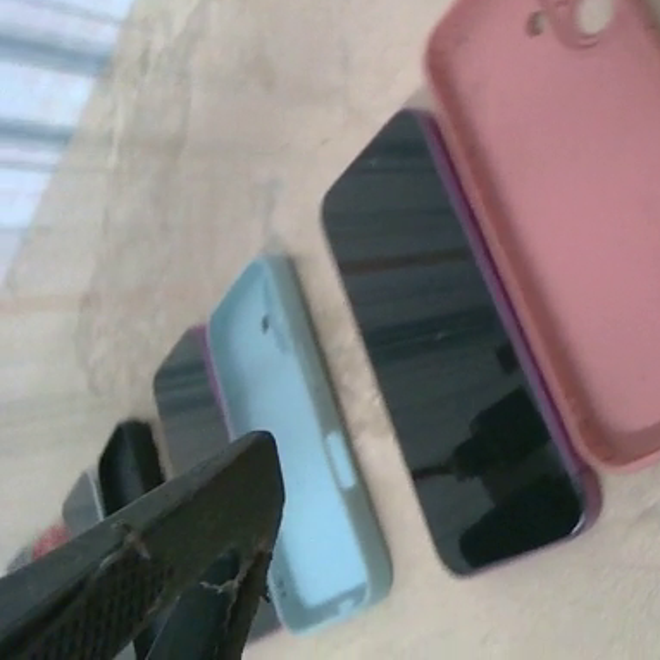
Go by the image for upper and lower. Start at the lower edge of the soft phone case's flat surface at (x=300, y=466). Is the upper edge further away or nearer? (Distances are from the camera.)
Nearer.
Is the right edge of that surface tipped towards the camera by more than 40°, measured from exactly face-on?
Yes.
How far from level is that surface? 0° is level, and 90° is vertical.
1°.
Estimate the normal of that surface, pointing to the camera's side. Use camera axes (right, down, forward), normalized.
x=-0.84, y=0.09, z=-0.53
